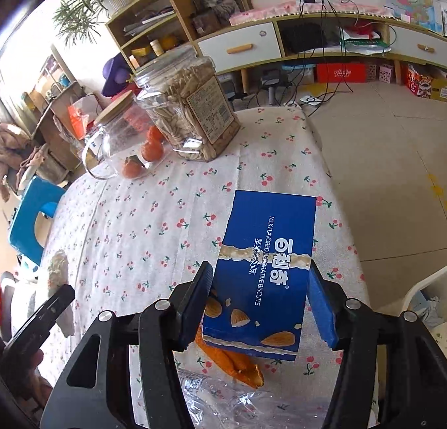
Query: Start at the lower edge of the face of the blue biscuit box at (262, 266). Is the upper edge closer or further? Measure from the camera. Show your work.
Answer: Normal (right, down, forward): [-0.25, -0.46, -0.85]
Result: further
